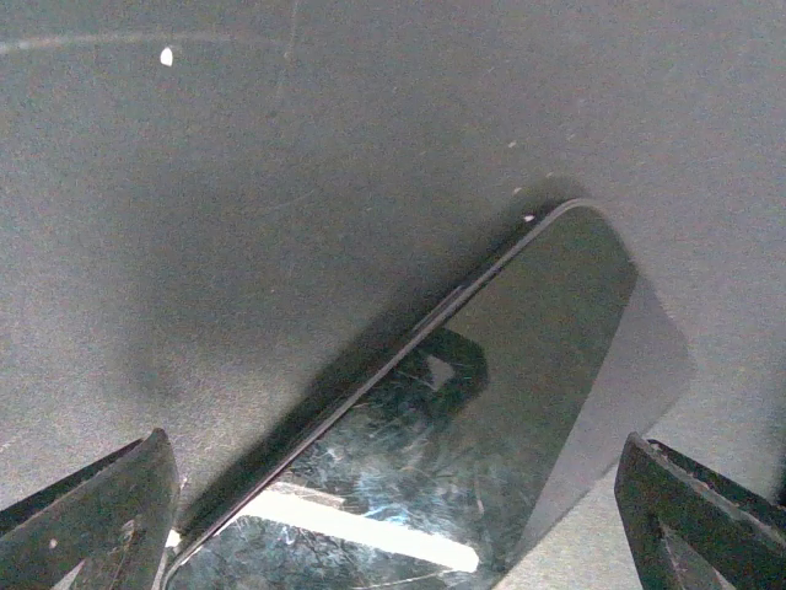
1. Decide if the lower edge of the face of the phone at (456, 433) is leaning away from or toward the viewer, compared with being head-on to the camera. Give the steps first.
Normal (right, down, forward): (0.29, 0.10, -0.95)
Result: away from the viewer
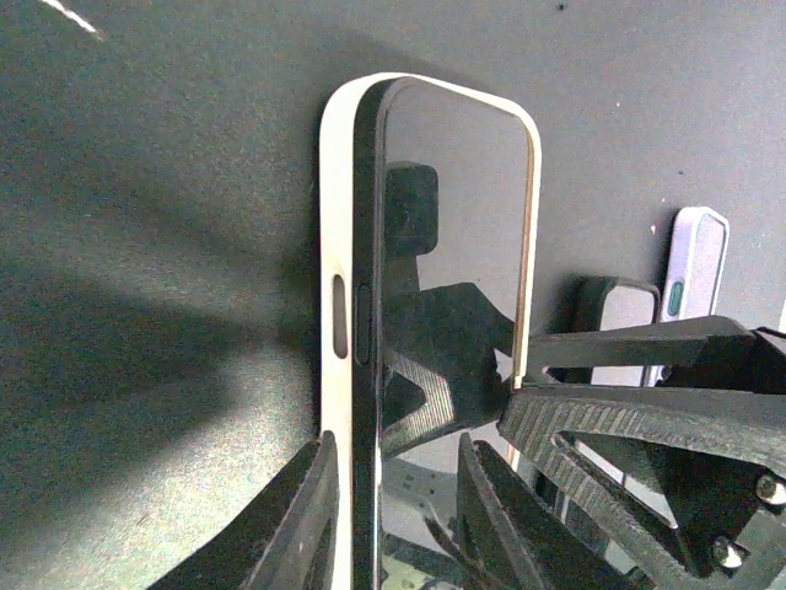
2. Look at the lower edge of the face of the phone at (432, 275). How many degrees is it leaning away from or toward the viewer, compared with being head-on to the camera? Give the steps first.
Normal (right, down, forward): (0.73, 0.12, -0.67)
Result: 9° away from the viewer
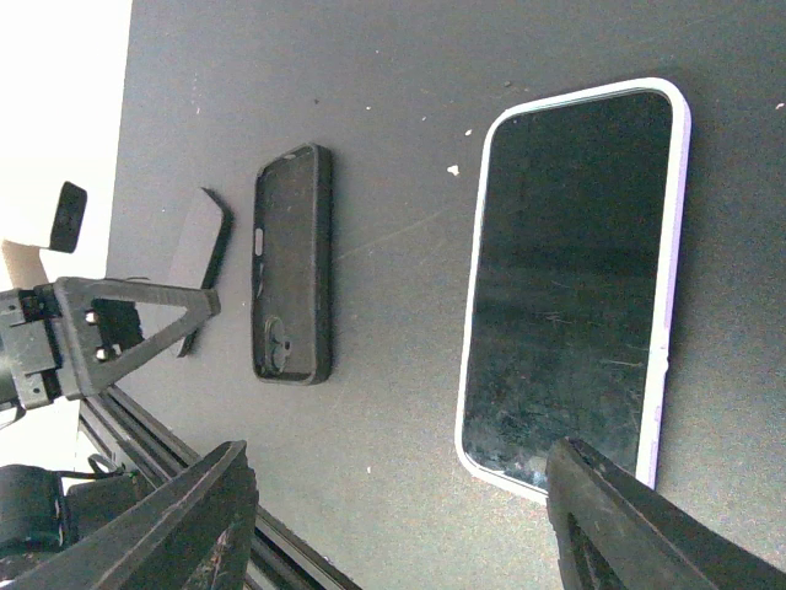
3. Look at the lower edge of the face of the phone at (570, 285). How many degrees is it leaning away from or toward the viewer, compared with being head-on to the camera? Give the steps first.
Normal (right, down, forward): (-0.70, -0.06, -0.71)
Result: 5° toward the viewer
